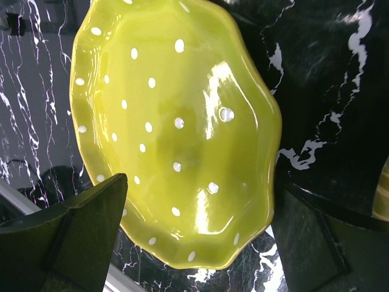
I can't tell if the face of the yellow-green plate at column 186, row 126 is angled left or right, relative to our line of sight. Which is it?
left

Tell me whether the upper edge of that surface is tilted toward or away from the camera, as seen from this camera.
toward the camera

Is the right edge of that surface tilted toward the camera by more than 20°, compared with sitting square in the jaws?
yes

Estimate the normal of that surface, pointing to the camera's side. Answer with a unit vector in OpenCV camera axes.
[-0.62, 0.25, -0.75]

